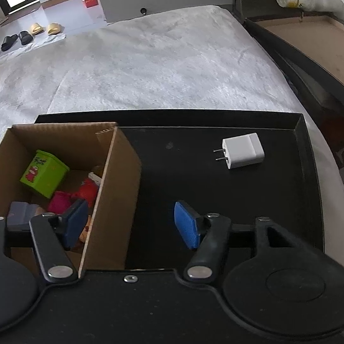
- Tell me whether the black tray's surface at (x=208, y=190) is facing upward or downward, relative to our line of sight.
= Upward.
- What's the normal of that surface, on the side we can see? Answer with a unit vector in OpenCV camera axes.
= [-0.08, -0.46, -0.88]
